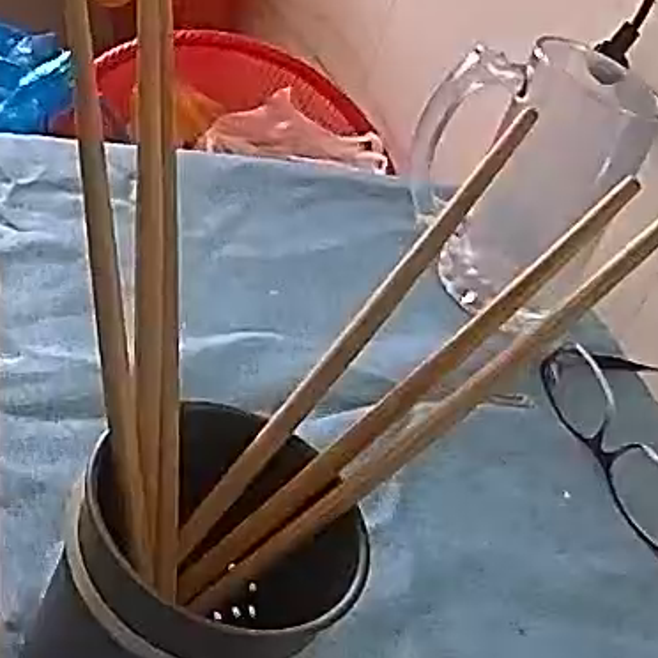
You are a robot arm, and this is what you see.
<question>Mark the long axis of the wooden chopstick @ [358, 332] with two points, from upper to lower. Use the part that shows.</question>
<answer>[533, 108] and [173, 551]</answer>
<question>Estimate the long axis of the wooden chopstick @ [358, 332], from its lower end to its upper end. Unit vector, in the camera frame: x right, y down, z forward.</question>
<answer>(0.64, -0.77, -0.01)</answer>
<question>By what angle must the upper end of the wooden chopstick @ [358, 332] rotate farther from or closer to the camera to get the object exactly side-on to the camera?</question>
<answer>0°</answer>
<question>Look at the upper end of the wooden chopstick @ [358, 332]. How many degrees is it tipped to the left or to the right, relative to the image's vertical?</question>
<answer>39° right</answer>
